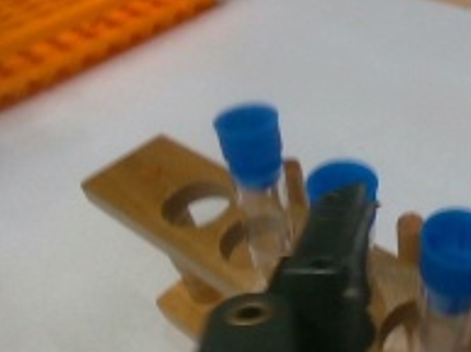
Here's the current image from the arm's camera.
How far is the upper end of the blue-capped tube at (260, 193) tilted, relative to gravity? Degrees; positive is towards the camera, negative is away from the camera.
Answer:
-4
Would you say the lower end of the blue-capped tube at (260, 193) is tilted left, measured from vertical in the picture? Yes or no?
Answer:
No.
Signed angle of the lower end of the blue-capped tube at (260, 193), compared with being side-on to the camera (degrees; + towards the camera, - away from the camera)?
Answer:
-37
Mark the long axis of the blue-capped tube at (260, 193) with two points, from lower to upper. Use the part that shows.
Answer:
(276, 280) and (245, 104)
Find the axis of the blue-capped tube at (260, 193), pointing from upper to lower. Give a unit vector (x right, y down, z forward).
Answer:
x=0.16, y=0.82, z=0.55
